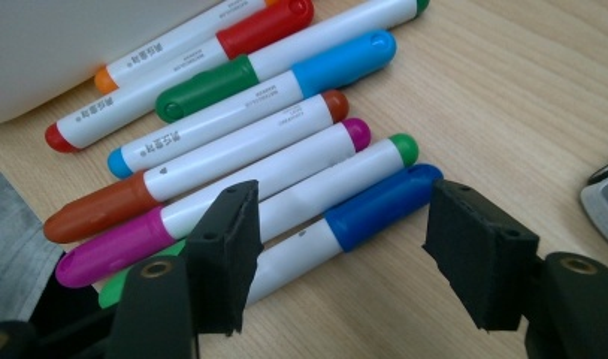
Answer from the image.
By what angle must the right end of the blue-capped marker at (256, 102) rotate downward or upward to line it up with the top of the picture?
Turn it down by 24°.

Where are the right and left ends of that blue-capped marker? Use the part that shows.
(395, 40) and (110, 169)

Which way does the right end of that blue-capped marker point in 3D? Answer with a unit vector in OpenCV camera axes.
(0.90, -0.43, 0.02)

